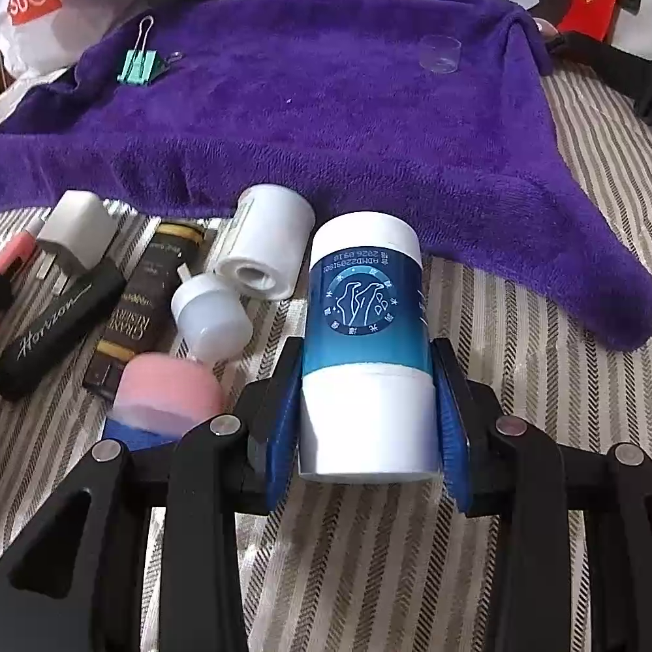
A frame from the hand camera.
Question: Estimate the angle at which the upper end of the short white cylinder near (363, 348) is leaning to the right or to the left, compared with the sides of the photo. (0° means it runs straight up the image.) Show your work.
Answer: Ends: upper (362, 212); lower (365, 482)
Result: 1 degree to the left.

